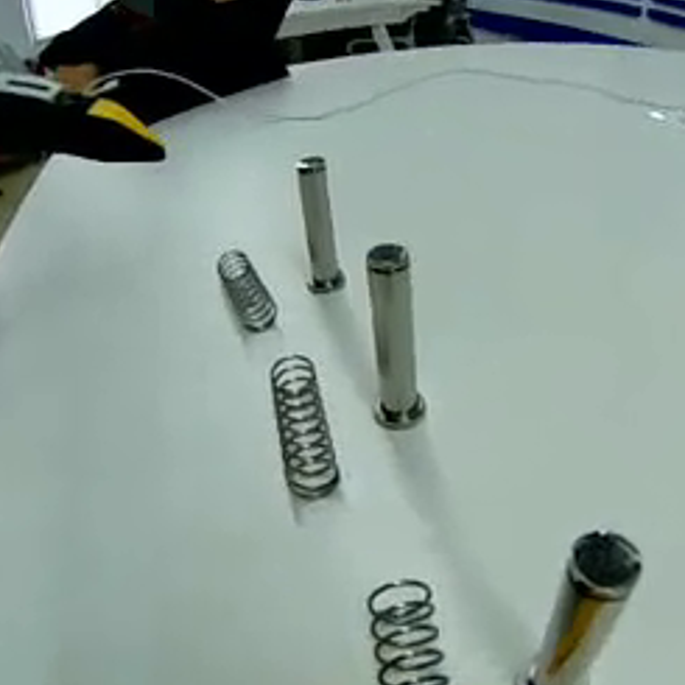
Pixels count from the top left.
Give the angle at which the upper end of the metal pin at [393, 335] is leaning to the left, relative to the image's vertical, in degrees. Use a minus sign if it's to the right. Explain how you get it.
Ends: upper [387, 244]; lower [401, 427]
Result: 4
